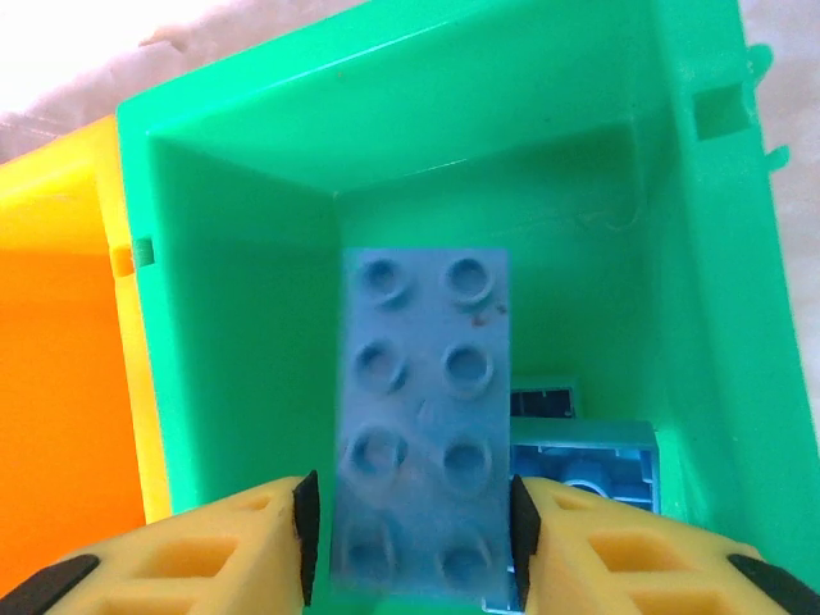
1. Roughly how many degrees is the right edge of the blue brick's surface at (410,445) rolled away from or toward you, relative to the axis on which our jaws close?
Toward by 8°
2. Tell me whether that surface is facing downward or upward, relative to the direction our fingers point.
Up
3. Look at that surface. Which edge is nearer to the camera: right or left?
Right
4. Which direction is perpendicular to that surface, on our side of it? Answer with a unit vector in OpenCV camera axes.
x=-0.14, y=-0.19, z=-0.97
